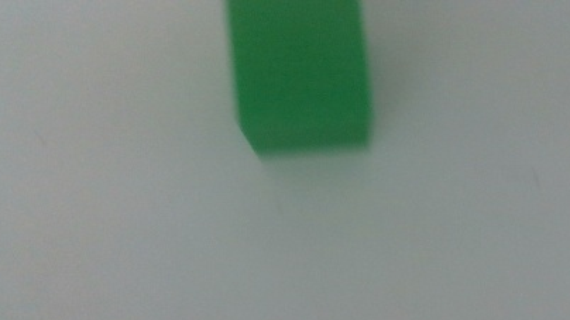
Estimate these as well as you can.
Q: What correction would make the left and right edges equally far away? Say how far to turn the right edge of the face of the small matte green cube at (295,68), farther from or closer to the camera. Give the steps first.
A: Normal (right, down, forward): x=-0.01, y=-0.06, z=-1.00
Result: Turn it closer to the camera by 1°
